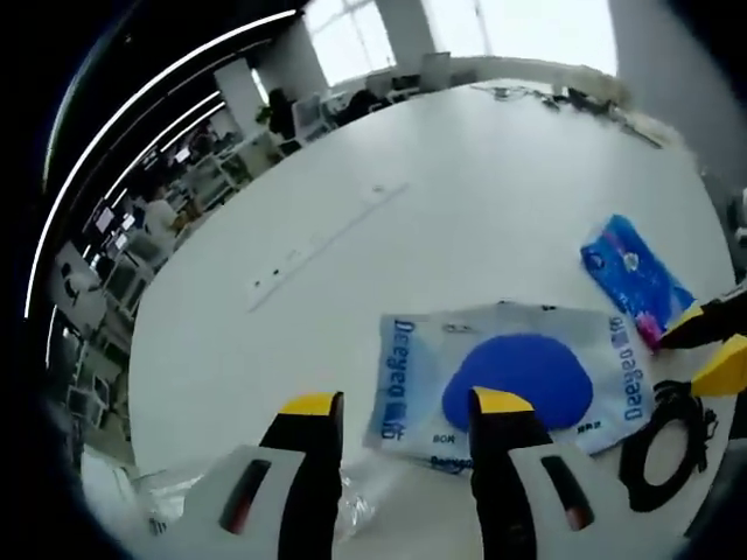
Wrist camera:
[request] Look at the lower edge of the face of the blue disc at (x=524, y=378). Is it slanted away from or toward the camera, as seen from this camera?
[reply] Toward
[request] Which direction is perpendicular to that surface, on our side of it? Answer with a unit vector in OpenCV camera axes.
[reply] [-0.29, -0.60, -0.74]
